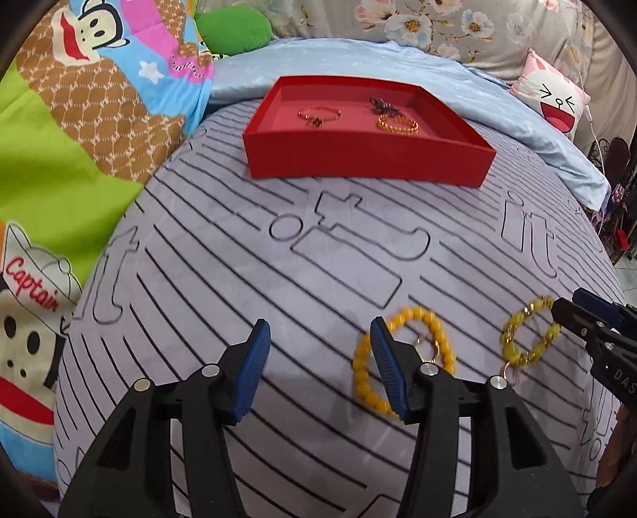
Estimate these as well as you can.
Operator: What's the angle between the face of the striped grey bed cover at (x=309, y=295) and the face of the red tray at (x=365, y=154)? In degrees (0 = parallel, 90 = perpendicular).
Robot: 89°
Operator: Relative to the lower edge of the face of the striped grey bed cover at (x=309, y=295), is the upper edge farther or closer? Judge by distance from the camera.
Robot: Farther
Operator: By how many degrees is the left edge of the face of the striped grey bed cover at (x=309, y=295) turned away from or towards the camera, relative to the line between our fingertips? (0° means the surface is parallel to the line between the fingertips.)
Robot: 0°
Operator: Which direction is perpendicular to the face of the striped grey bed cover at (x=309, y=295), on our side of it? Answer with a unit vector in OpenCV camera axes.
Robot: x=0.01, y=-0.57, z=-0.82
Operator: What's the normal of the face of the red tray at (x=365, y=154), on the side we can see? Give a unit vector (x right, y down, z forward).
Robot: x=0.01, y=0.83, z=-0.56
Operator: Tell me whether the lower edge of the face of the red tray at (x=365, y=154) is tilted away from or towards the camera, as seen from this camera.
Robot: Away
